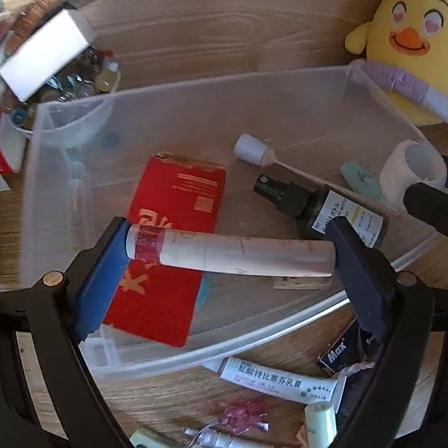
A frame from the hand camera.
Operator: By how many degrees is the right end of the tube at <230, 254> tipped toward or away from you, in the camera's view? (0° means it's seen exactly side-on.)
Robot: 1 degree toward me
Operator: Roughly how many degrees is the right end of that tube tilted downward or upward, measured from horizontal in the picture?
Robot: 6 degrees downward
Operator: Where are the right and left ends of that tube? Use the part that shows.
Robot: <335, 261> and <126, 238>
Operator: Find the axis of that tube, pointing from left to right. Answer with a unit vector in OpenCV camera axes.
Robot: x=0.99, y=0.11, z=-0.05
